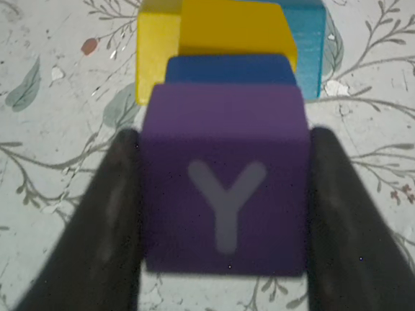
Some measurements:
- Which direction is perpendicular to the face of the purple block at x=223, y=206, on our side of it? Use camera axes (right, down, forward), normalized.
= (-0.05, 0.60, -0.80)
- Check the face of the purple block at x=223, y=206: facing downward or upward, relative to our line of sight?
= Down
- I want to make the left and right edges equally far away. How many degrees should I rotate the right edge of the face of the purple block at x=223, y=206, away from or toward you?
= Turn it away from me by 2°
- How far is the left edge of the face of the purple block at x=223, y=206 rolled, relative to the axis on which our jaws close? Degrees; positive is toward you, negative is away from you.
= -2
